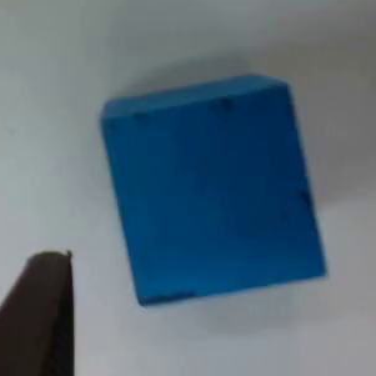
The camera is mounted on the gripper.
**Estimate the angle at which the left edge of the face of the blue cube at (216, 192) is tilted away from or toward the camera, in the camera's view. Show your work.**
Normal (right, down, forward): x=0.07, y=0.17, z=-0.98
Result: 6° toward

